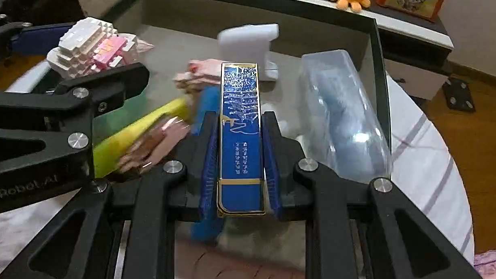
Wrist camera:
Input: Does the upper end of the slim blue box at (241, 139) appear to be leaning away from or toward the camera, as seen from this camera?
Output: away
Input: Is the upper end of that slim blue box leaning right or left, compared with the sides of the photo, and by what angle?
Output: 0°
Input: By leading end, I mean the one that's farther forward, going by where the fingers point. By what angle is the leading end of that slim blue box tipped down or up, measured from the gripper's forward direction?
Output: up by 35°
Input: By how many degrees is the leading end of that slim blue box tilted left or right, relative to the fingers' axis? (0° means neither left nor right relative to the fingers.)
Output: right by 1°
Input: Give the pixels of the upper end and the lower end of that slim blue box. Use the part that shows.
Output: (241, 63) and (240, 215)
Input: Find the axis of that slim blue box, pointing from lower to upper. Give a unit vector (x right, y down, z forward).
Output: (-0.01, -0.93, 0.36)
